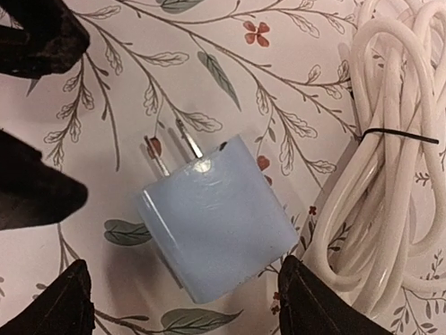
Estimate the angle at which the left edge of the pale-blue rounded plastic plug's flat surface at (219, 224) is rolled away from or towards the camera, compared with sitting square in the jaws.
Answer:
Towards the camera by 3 deg
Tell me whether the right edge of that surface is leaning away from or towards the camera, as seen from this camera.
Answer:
Away from the camera
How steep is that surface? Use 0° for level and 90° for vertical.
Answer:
2 deg
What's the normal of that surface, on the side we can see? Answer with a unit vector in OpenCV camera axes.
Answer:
x=0.17, y=-0.06, z=-0.98
